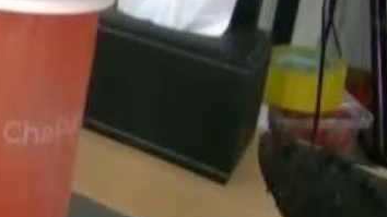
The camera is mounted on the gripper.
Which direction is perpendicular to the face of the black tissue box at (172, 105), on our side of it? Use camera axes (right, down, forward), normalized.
(-0.24, 0.23, -0.94)
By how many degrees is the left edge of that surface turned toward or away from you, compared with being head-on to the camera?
17° away
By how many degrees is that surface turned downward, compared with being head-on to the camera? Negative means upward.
14
